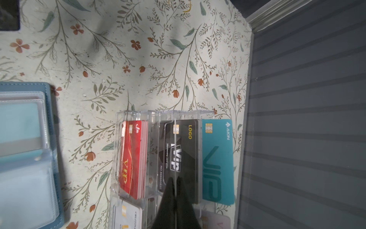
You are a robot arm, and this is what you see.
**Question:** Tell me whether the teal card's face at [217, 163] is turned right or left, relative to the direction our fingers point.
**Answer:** left

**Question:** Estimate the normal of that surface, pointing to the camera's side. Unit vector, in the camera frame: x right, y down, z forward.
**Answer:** (-0.37, -0.11, -0.92)

